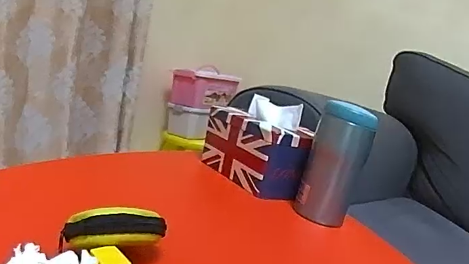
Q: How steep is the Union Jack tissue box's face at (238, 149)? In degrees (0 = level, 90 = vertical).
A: 89°
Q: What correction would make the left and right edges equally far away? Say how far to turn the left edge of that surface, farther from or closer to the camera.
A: turn it 57° closer to the camera
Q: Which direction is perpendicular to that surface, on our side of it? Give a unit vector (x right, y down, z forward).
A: (-0.84, -0.07, -0.54)
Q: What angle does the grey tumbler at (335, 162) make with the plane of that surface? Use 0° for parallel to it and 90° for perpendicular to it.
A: 1°
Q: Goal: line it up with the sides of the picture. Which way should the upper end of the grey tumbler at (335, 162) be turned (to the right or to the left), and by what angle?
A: turn it 20° left
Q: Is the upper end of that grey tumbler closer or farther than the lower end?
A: closer
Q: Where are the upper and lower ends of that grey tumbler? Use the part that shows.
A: (356, 105) and (314, 221)
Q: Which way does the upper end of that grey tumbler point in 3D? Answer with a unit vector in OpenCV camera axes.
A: (0.22, -0.96, -0.18)
